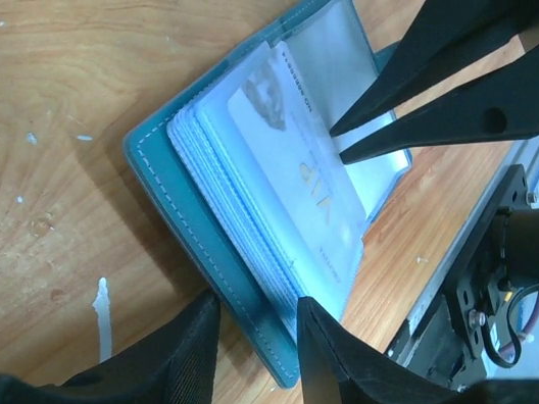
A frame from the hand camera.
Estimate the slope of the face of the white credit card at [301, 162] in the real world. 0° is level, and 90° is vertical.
5°.
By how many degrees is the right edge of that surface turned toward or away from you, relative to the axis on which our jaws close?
Away from me by 49°.
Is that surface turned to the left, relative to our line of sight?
No.
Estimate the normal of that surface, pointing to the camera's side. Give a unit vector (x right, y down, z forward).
x=0.77, y=-0.14, z=-0.63
